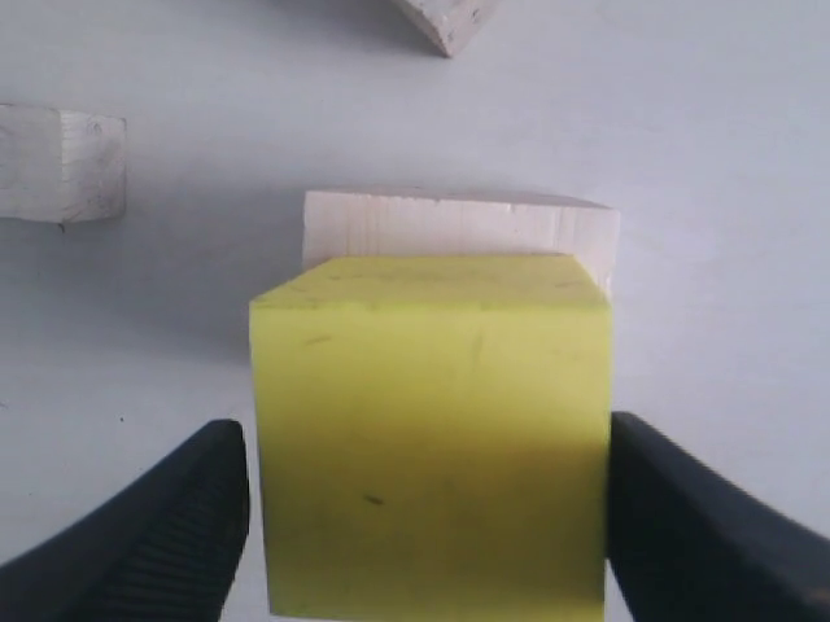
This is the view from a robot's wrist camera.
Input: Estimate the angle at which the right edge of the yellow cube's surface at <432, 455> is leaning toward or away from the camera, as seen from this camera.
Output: 3 degrees toward the camera
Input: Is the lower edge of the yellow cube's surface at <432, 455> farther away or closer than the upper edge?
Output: Farther away
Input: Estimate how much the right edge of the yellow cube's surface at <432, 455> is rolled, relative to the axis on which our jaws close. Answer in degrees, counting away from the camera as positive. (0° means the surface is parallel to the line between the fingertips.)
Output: -6
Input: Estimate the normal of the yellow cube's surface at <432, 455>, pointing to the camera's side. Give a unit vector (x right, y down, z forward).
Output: (-0.08, 0.15, -0.98)
